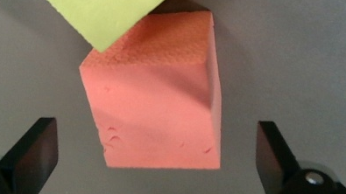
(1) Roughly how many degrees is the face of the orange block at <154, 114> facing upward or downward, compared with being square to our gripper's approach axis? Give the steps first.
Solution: Normal (right, down, forward): (-0.16, 0.58, -0.80)
Fingers: (0.02, -0.33, 0.94)
Result: down by 16°
